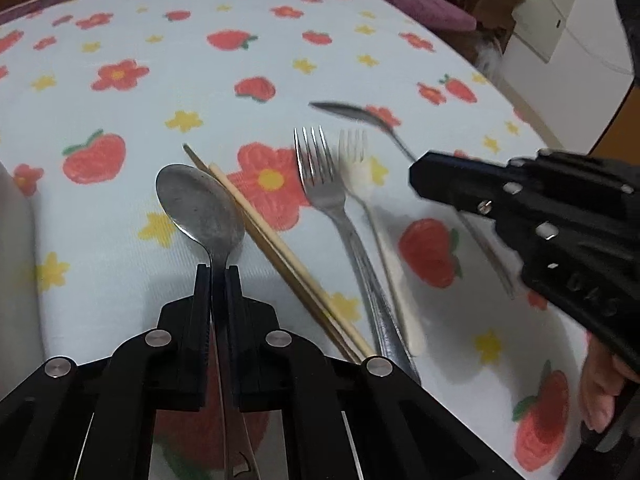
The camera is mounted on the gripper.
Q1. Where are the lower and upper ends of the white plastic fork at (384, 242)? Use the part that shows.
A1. (418, 355) and (337, 132)

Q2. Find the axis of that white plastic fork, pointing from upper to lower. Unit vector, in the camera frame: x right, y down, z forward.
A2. (0.27, 0.88, -0.38)

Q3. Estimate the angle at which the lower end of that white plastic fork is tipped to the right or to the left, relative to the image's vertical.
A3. right by 20 degrees

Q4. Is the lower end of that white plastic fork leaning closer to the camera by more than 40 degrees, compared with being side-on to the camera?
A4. no

